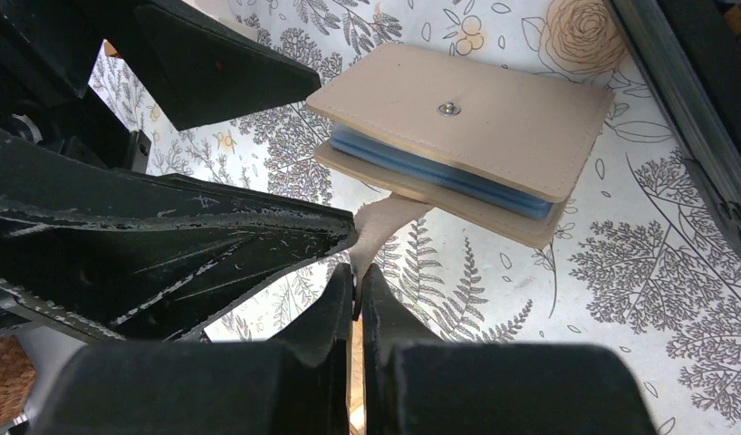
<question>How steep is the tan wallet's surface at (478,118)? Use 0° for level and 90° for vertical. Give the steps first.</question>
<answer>Normal (right, down, forward): x=-0.03, y=-0.67, z=-0.74
Up: x=-0.49, y=0.14, z=-0.86
Result: 56°.</answer>
